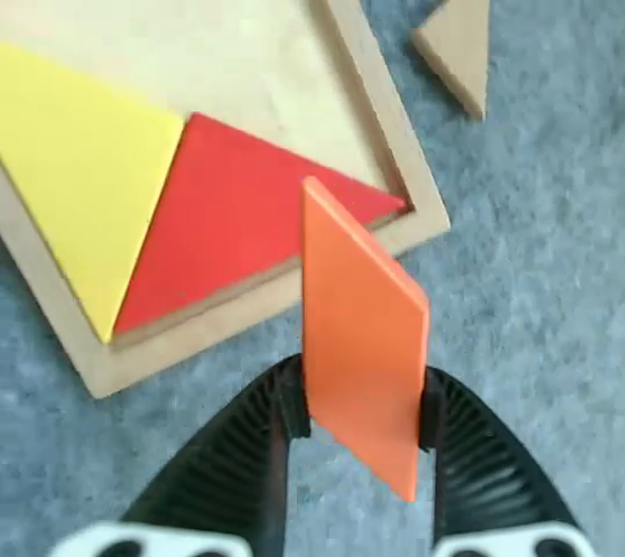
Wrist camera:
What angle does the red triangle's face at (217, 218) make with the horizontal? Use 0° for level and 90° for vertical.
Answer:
1°
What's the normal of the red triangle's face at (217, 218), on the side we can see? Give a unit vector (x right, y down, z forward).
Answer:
[0.08, 0.10, -0.99]
